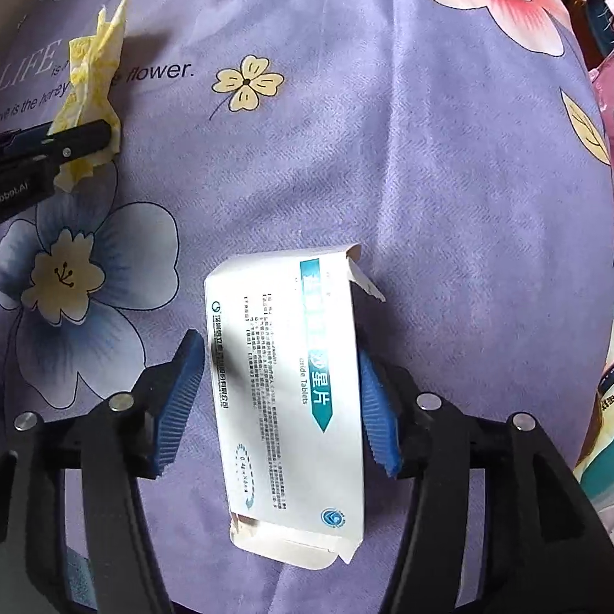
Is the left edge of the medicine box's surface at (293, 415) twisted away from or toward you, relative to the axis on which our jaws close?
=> Away.
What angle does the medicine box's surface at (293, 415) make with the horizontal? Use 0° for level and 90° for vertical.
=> 19 degrees.
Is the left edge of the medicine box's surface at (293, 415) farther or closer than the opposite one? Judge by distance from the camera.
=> Farther.
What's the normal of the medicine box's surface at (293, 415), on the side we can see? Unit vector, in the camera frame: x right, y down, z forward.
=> x=-0.42, y=0.04, z=-0.91
